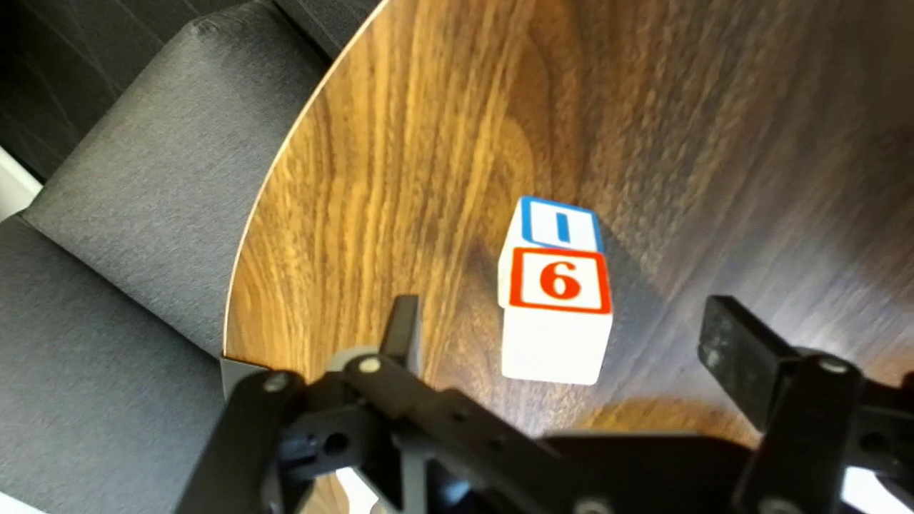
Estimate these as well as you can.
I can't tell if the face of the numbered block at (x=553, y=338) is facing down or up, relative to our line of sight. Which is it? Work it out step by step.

Normal (right, down, forward): (-0.11, 0.55, -0.83)
Result: Down.

